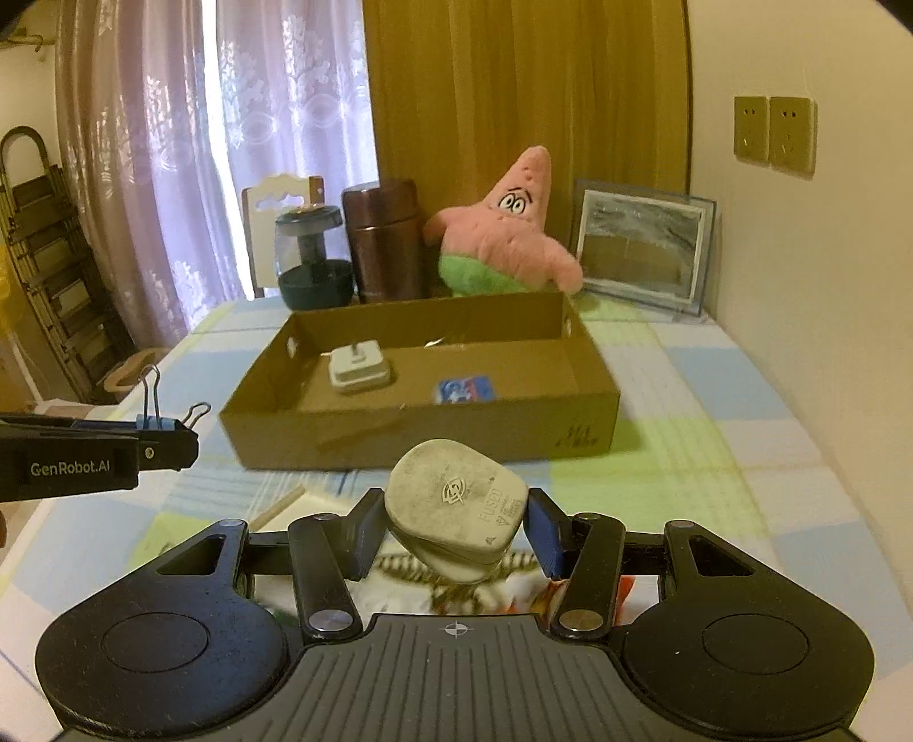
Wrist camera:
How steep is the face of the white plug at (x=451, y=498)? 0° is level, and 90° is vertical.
17°
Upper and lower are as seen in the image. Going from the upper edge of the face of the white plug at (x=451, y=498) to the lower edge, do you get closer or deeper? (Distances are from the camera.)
closer
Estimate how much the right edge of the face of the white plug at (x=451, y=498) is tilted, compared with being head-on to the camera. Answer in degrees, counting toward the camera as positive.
-1
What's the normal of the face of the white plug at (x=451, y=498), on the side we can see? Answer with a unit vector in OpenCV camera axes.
[0.03, -0.67, -0.74]
